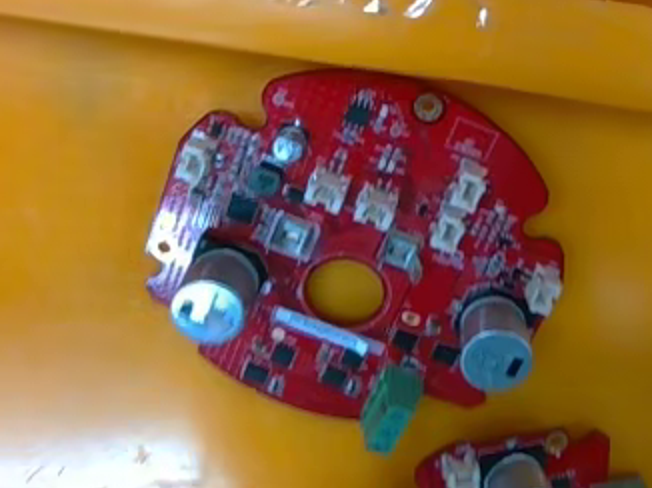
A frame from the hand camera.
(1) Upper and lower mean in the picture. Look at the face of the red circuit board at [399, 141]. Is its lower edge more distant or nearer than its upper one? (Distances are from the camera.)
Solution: More distant
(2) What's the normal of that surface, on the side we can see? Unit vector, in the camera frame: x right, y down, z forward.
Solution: [-0.13, 0.46, -0.88]
